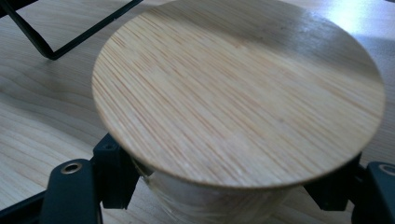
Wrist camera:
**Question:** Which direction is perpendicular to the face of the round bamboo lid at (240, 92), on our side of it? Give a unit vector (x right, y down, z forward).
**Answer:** (-0.03, -0.55, -0.83)

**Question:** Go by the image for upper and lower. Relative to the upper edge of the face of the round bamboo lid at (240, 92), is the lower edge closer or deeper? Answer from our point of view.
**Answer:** closer

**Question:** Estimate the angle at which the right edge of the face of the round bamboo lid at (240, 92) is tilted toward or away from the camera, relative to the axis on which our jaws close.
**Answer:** toward by 2°

